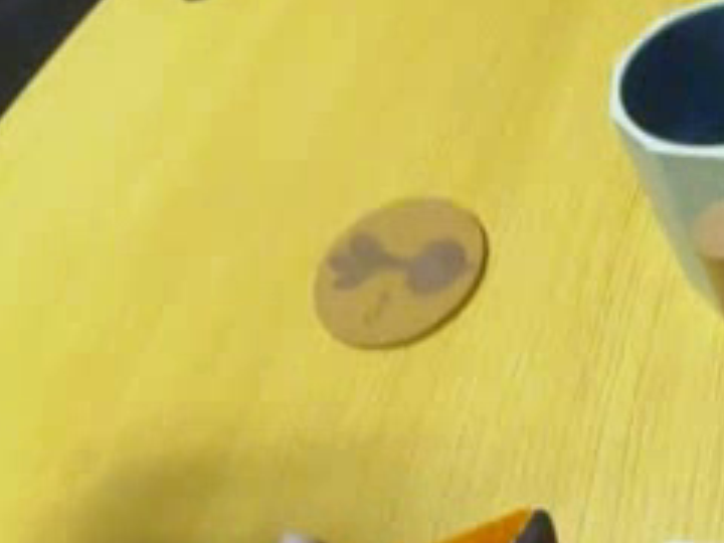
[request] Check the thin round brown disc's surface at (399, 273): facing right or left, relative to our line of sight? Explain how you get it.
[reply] Normal (right, down, forward): x=-0.50, y=-0.57, z=-0.65
Result: Left.
